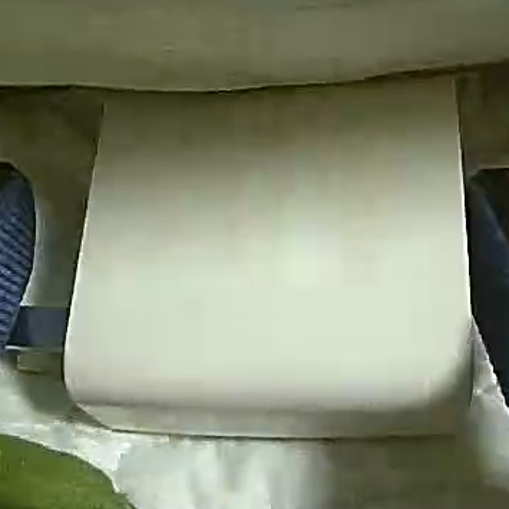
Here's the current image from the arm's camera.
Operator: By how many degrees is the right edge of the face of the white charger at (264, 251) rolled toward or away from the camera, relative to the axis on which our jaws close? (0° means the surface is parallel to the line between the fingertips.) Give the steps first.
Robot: Normal (right, down, forward): (-0.01, -0.30, -0.96)
Line between the fingertips: (1.00, 0.00, 0.03)
Result: 2° toward the camera.
